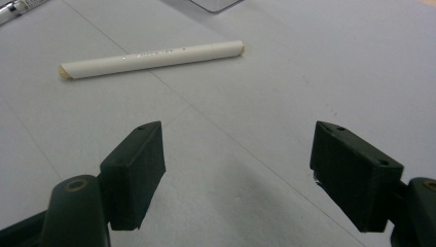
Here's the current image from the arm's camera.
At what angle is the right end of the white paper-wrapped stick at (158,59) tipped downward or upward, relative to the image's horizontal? 8° upward
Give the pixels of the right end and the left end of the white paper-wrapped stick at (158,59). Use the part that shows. (243,47) and (59,73)
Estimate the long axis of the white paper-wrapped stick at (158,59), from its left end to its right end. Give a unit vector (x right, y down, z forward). [0.97, -0.18, 0.16]
